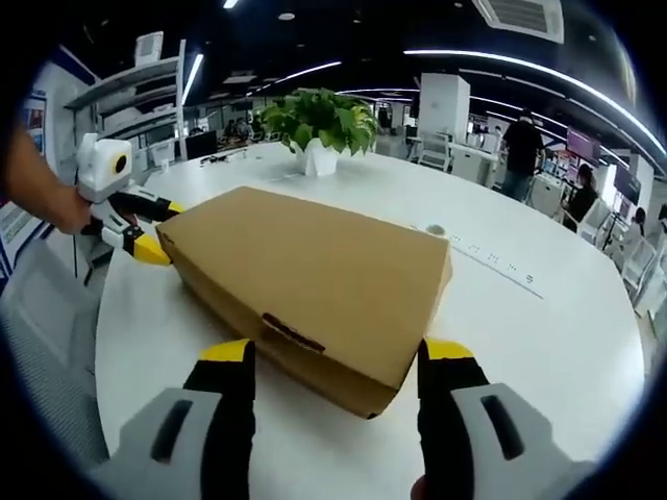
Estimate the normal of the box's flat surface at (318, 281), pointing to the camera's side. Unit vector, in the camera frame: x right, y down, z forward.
x=0.00, y=-0.82, z=-0.57
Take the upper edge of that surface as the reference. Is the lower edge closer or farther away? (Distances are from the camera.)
closer
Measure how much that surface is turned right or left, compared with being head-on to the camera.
4 degrees left
